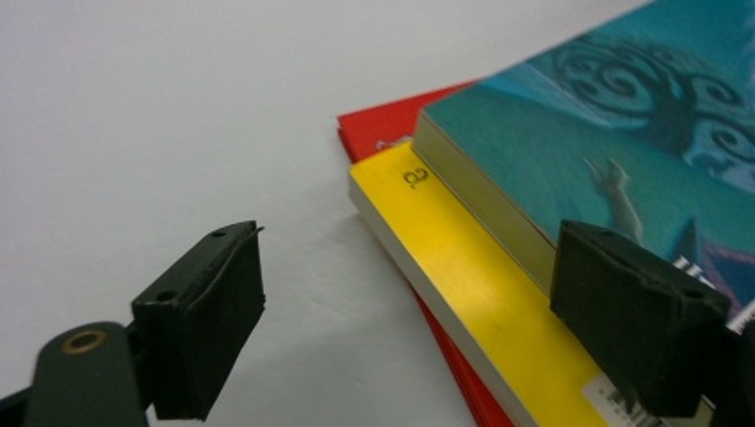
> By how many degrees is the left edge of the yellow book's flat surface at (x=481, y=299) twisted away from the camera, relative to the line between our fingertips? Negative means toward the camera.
0
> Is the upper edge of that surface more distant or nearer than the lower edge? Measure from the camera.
more distant
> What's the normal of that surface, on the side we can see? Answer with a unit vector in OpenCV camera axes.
x=0.00, y=-0.53, z=-0.85
